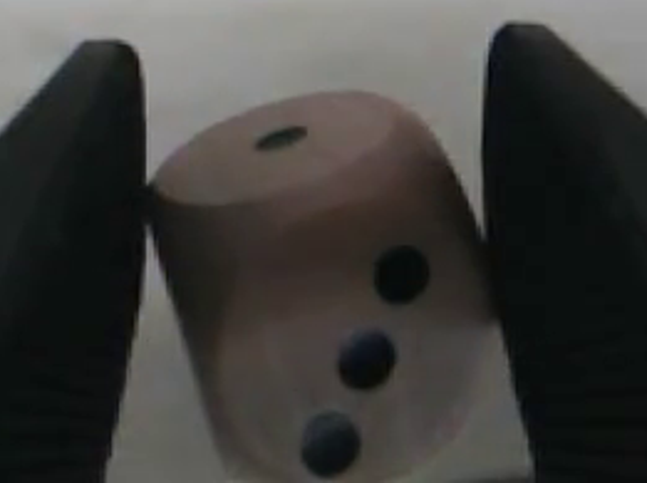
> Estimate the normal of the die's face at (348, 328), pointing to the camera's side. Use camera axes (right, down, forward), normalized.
x=0.37, y=0.27, z=-0.89
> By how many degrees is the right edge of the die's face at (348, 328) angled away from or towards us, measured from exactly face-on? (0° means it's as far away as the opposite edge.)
Away by 24 degrees
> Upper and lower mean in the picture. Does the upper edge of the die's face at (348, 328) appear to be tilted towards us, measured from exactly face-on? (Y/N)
Y
